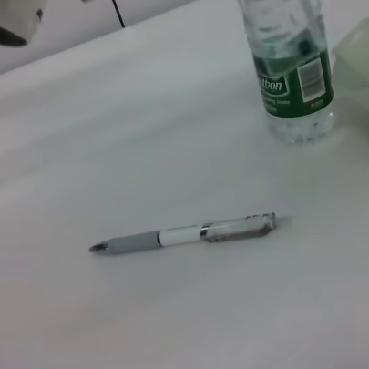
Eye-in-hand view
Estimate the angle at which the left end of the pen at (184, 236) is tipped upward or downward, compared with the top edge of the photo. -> 7° down.
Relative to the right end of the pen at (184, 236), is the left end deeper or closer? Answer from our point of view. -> Deeper.
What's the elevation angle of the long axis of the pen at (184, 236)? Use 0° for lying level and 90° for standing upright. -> 0°.
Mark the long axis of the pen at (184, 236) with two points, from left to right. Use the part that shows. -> (89, 248) and (276, 224)
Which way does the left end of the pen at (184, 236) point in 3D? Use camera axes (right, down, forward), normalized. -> [-0.95, 0.14, 0.28]
